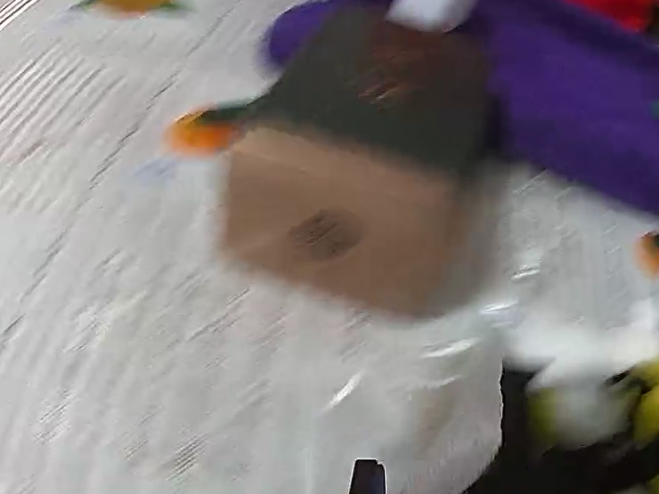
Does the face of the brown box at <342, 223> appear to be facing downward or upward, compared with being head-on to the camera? down
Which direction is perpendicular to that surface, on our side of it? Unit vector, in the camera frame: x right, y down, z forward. [-0.27, 0.68, -0.69]
